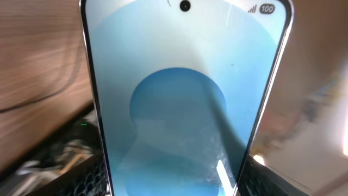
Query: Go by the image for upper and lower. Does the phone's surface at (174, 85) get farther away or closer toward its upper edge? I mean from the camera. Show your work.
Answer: Normal (right, down, forward): [-0.04, 0.45, -0.89]
Result: Closer
